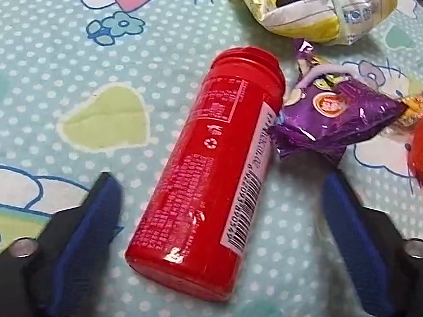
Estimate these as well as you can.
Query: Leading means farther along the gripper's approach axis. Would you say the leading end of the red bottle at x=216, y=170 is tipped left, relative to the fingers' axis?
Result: No
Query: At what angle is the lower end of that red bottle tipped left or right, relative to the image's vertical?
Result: Left by 16 degrees
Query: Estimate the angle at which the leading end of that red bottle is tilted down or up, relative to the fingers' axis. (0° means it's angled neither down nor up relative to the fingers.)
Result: Up by 34 degrees
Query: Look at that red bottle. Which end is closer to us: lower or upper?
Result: Lower
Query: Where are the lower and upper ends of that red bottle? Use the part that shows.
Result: x=179, y=292 and x=251, y=46
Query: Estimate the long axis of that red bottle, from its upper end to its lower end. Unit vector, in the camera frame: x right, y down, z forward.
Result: [-0.25, 0.83, -0.49]
